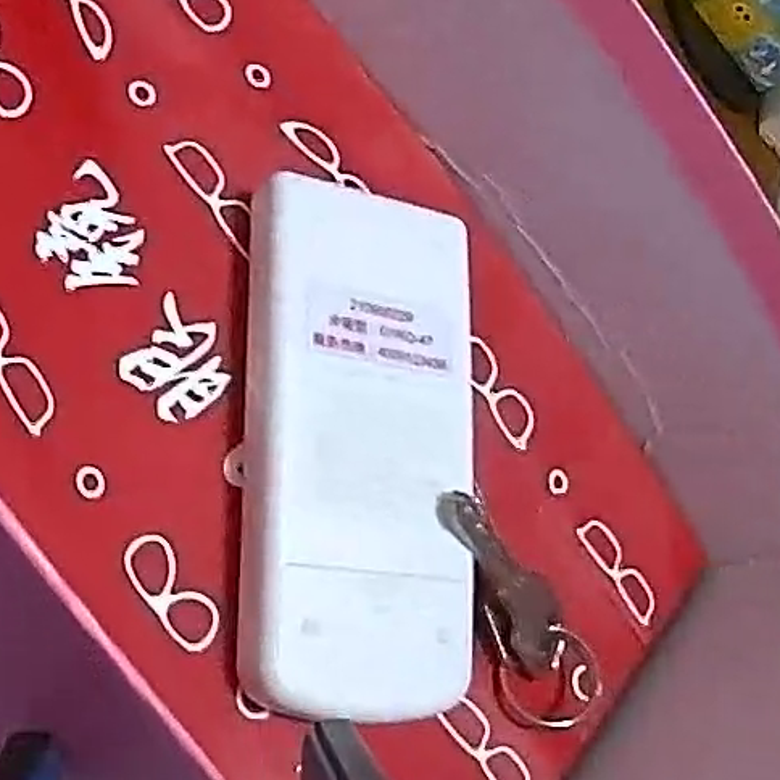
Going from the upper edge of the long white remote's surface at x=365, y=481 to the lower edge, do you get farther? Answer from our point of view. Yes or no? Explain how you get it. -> Normal (right, down, forward): [0.60, -0.27, -0.75]
Result: no
